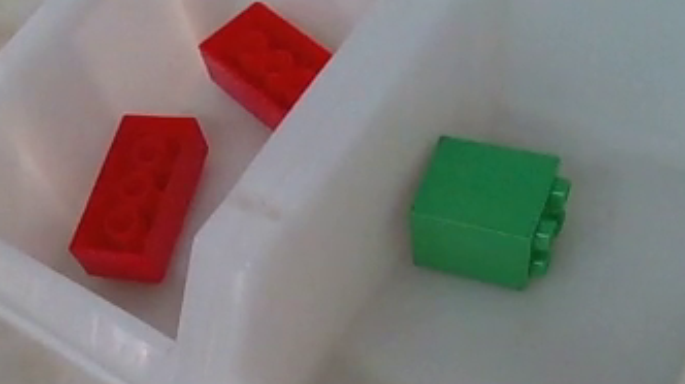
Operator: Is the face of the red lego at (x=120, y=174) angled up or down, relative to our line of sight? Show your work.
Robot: Normal (right, down, forward): x=-0.05, y=-0.55, z=-0.83
Result: up
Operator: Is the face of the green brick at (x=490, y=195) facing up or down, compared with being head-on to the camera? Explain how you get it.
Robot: Normal (right, down, forward): x=-0.13, y=-0.58, z=-0.81
Result: up
